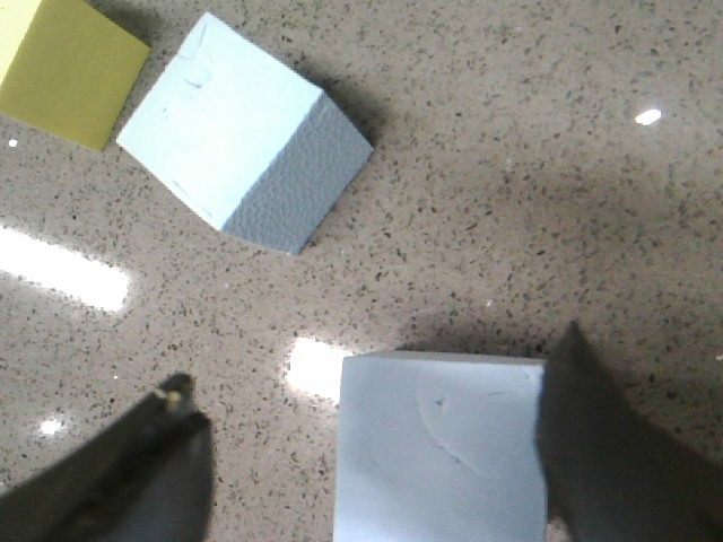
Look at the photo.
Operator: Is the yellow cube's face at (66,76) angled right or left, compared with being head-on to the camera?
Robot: Right
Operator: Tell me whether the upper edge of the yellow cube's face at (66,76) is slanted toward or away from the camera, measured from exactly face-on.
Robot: Toward
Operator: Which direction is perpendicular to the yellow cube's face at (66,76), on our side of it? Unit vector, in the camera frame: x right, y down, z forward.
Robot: [0.83, 0.45, -0.32]
